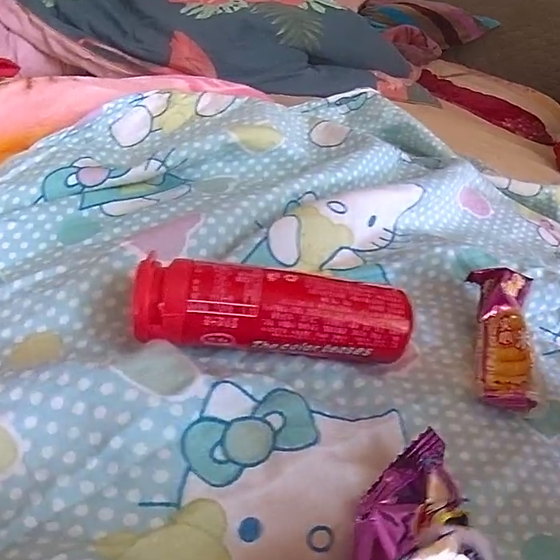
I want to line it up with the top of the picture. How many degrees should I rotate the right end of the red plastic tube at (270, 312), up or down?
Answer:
turn it 8 degrees up
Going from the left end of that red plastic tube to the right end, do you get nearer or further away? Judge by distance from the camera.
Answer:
further away
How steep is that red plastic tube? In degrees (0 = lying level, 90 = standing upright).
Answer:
5 degrees
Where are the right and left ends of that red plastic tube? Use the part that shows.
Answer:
(411, 336) and (129, 297)
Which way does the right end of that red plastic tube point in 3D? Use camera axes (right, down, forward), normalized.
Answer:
(0.97, 0.18, 0.14)
